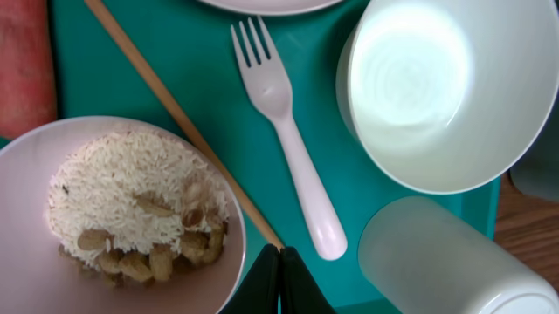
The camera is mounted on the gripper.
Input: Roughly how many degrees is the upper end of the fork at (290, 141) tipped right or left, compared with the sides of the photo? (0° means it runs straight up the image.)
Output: 22° left
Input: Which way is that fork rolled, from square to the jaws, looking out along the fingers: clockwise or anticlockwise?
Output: anticlockwise
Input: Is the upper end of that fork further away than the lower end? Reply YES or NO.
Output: NO
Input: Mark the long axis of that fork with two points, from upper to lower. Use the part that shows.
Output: (241, 21) and (338, 258)
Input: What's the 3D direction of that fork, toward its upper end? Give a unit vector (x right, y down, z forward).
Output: (-0.38, -0.90, -0.21)
